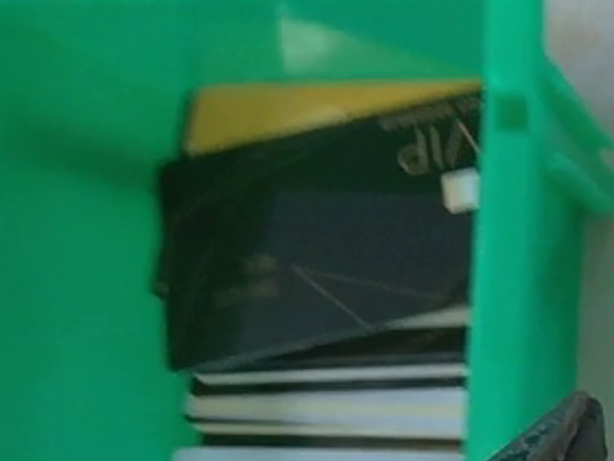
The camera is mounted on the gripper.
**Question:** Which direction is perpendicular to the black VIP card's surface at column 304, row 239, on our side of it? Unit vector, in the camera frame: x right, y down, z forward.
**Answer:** (-0.50, -0.19, -0.84)

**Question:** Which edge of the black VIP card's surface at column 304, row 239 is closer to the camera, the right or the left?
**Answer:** The right edge

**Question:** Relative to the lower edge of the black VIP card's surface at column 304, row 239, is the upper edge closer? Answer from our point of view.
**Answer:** No

